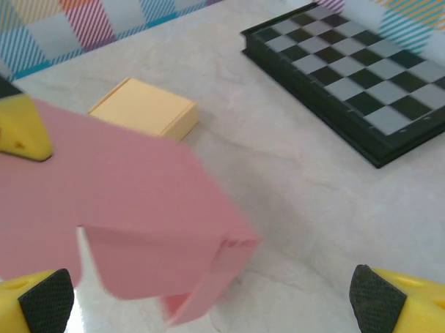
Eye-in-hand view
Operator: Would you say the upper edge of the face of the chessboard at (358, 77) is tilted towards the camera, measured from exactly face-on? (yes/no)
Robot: no
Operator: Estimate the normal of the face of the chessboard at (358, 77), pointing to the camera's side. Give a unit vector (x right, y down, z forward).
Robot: [-0.10, -0.60, -0.79]
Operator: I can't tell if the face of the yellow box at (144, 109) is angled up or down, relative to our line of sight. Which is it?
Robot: up
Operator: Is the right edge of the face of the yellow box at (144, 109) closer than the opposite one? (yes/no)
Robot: yes
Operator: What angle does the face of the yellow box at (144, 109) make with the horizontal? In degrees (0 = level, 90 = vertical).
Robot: 1 degree
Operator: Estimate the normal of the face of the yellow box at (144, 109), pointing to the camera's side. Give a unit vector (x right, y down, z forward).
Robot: [-0.10, -0.59, -0.80]
